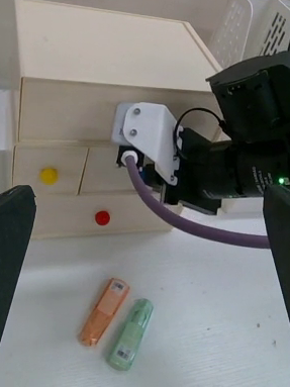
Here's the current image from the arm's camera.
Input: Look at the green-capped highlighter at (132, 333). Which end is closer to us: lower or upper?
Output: Lower.
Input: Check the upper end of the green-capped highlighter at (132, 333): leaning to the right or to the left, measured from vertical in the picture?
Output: Right.
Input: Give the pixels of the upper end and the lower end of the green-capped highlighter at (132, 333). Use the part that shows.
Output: (146, 299) and (118, 369)
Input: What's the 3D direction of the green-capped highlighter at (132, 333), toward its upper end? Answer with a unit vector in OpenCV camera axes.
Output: [0.33, -0.57, 0.75]
